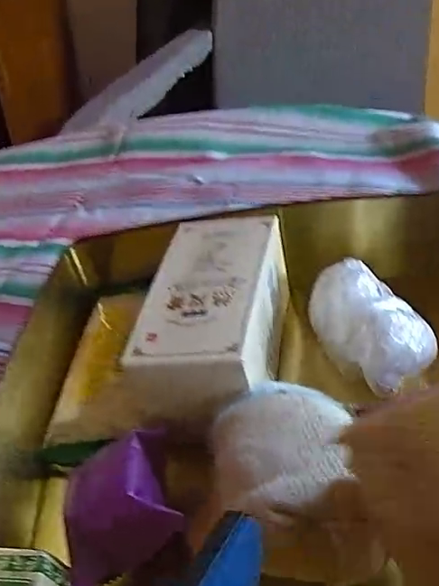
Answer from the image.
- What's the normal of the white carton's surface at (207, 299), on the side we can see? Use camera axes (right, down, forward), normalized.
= [-0.23, -0.76, -0.61]
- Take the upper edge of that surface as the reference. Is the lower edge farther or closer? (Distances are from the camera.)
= closer
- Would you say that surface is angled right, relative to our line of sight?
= nope
